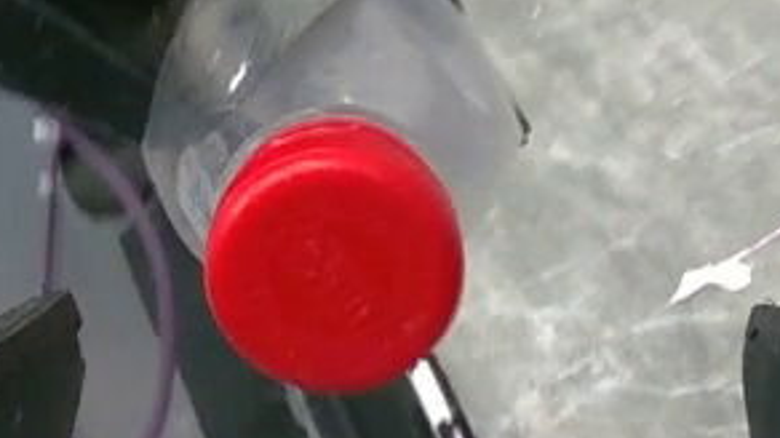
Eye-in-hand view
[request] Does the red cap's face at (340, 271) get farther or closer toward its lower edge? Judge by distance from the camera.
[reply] Farther.
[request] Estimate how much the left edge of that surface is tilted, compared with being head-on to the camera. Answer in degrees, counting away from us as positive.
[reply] 5
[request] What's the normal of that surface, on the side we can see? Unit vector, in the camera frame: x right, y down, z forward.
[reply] (-0.04, 0.29, -0.96)
